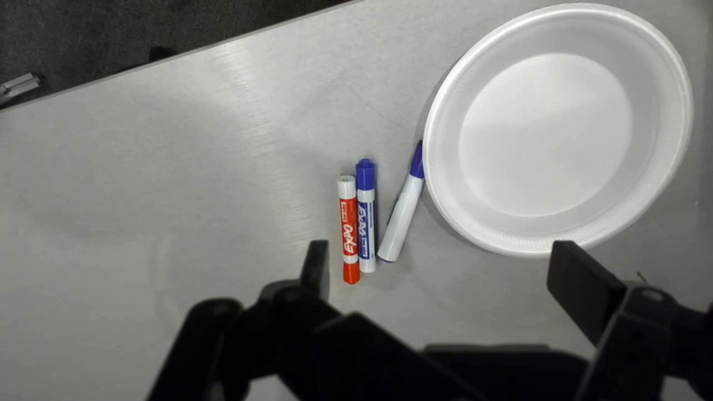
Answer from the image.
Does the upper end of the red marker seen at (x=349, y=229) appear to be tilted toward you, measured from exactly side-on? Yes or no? yes
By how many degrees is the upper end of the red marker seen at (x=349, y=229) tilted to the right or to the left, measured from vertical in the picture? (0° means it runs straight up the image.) left by 2 deg
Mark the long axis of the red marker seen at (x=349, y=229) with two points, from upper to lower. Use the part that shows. (x=346, y=175) and (x=351, y=284)
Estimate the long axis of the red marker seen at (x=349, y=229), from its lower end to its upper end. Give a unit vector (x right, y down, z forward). x=-0.03, y=-0.90, z=-0.43
